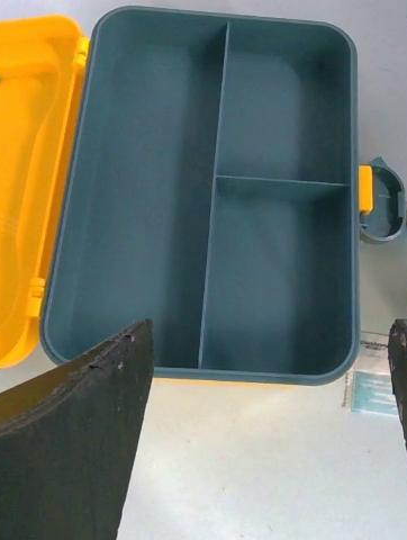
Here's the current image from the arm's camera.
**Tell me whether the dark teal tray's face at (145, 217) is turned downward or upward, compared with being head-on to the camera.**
Upward.

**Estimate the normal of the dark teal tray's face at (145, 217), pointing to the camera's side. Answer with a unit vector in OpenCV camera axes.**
x=-0.06, y=-0.27, z=-0.96

